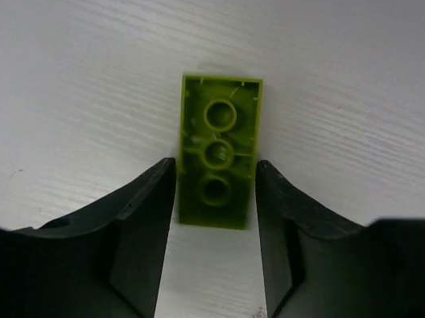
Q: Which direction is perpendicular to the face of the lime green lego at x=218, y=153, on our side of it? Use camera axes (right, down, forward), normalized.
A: [-0.06, 0.26, -0.96]
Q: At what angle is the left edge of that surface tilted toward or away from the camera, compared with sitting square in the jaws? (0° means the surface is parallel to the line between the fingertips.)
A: 1 degree away
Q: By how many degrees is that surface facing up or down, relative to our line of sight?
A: 14 degrees down
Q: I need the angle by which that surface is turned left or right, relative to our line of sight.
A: 2 degrees left
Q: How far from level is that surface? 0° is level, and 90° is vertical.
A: 0 degrees
